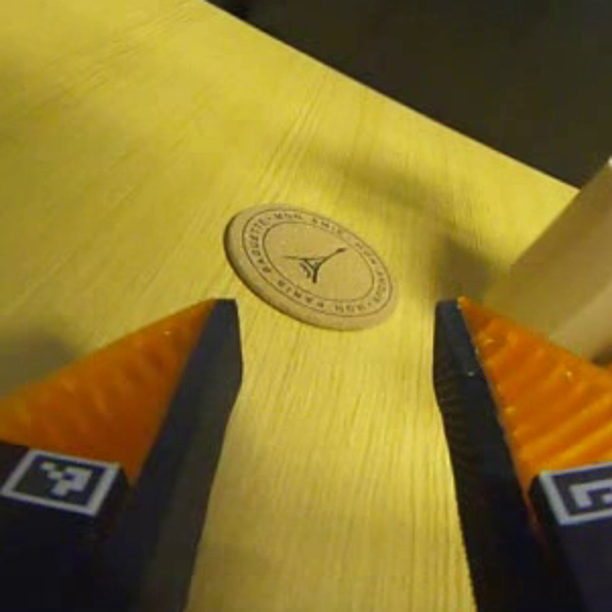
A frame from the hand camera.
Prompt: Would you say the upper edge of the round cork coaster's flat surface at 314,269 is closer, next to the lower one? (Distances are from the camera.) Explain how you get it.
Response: Normal (right, down, forward): [0.44, -0.62, -0.65]
Result: no

